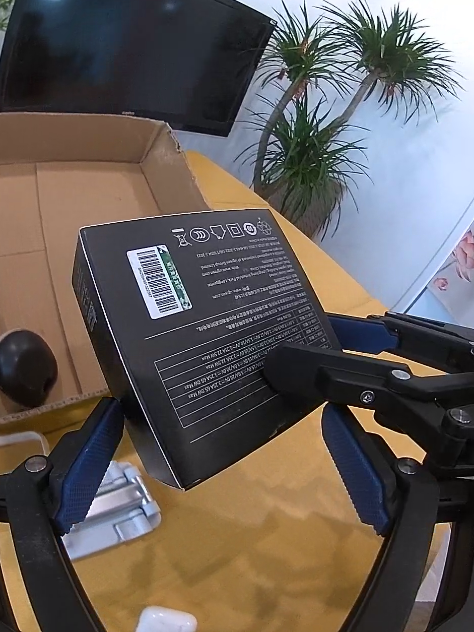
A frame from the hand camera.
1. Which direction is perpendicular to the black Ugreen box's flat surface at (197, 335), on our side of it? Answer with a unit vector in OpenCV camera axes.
(0.49, -0.28, -0.82)
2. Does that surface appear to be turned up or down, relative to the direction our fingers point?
Up.
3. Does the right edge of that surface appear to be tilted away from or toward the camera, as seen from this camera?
Away.
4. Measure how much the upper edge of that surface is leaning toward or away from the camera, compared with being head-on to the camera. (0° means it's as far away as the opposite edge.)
Away by 14 deg.
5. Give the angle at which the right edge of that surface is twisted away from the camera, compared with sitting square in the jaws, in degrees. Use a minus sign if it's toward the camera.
26
